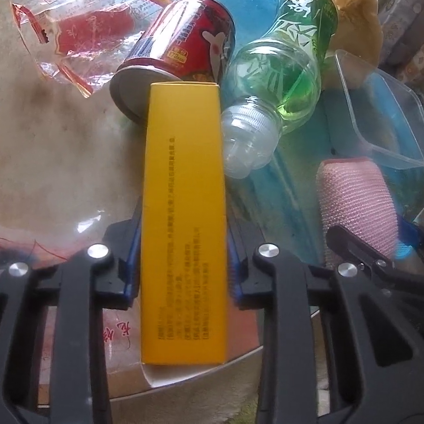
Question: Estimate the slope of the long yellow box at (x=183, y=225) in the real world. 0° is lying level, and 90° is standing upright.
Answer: 0°.

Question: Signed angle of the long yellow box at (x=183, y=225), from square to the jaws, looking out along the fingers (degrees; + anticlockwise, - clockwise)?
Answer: -2

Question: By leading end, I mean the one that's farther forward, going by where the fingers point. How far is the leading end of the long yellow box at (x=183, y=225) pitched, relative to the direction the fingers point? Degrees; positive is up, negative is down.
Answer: 48

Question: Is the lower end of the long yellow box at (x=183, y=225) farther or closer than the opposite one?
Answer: Closer.

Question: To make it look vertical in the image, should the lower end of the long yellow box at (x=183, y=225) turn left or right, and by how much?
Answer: Turn it right by 1°.

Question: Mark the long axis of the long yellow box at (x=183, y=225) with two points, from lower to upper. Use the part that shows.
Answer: (x=180, y=365) and (x=186, y=82)

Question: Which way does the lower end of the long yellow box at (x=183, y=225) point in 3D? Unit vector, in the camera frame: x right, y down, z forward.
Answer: (0.01, 0.98, -0.19)

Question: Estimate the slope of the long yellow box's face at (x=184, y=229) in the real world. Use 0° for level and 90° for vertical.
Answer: 10°.

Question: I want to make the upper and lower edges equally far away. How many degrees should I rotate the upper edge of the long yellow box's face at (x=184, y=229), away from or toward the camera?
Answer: Turn it toward the camera by 7°.

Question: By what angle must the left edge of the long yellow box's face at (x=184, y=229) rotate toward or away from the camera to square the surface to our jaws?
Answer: Turn it away from the camera by 1°.

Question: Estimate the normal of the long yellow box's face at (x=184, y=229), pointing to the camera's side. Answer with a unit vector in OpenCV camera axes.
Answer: (0.13, -0.19, -0.97)

